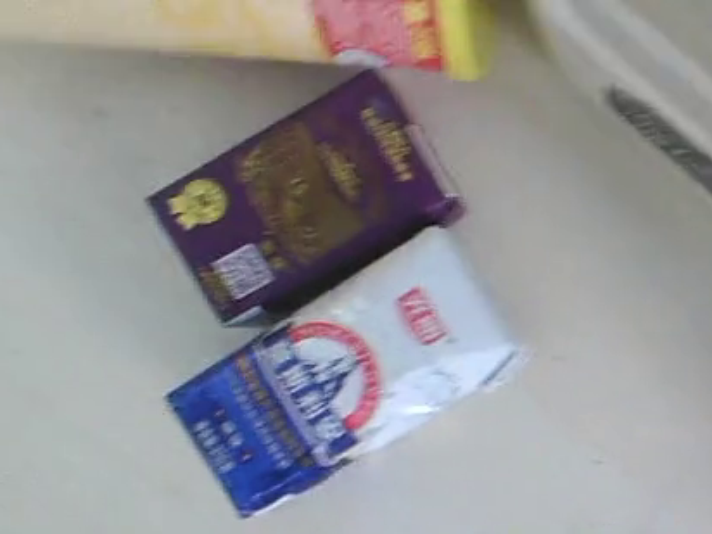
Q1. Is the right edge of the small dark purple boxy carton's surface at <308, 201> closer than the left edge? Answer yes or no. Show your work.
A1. Normal (right, down, forward): [-0.24, -0.07, -0.97]
Result: yes

